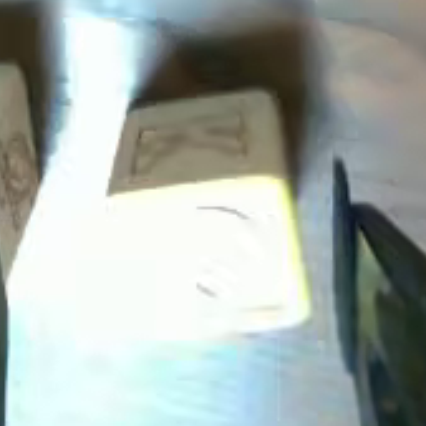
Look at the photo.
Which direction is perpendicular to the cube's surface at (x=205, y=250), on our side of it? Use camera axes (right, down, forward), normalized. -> x=-0.02, y=0.55, z=-0.84
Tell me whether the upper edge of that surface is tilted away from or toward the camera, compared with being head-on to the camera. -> toward the camera
